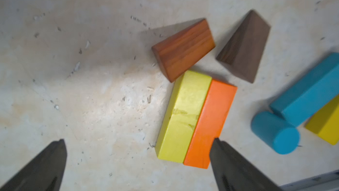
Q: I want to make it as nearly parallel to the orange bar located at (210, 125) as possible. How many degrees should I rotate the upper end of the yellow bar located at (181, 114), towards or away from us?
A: Turn it 3° away from us.
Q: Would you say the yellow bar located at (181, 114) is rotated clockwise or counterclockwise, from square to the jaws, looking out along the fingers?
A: Clockwise.
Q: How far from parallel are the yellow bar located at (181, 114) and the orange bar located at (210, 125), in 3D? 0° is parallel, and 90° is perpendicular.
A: 4°.
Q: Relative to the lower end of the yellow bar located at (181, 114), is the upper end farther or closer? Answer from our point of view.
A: Closer.
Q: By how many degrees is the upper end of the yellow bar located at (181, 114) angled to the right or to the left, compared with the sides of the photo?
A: 17° to the right.
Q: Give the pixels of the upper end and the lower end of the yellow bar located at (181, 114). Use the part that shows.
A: (195, 70) and (166, 163)
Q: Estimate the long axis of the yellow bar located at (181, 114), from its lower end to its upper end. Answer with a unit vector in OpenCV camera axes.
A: [0.31, -0.90, -0.29]
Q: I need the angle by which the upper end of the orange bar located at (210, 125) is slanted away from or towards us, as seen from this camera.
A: 18° towards us.
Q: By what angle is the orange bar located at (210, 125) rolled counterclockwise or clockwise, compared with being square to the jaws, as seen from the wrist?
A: 20° clockwise.
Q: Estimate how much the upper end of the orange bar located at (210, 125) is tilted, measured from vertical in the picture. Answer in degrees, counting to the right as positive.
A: 22
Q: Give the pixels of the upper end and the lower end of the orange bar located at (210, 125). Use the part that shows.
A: (227, 83) and (192, 170)
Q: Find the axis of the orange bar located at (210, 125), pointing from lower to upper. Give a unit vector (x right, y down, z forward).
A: [0.37, -0.90, -0.25]
